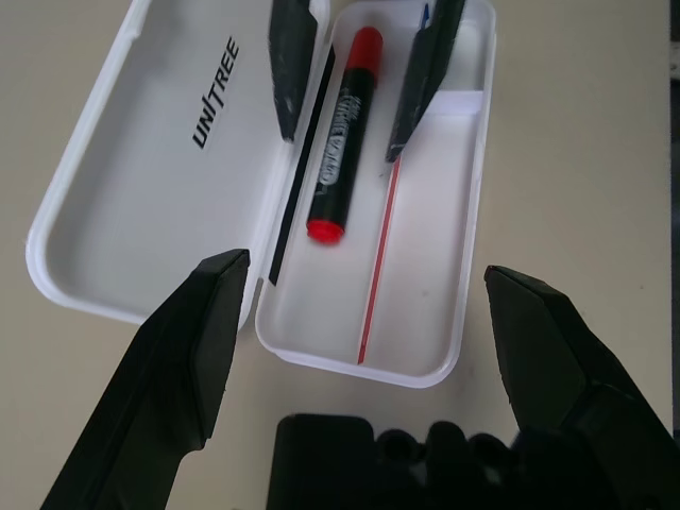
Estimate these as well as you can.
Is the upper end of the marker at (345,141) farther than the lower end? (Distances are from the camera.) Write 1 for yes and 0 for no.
1
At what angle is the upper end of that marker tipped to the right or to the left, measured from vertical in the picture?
14° right.
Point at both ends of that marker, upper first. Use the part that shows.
(373,27) and (320,242)
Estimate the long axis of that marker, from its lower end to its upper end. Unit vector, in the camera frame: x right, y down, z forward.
x=0.21, y=-0.93, z=0.30
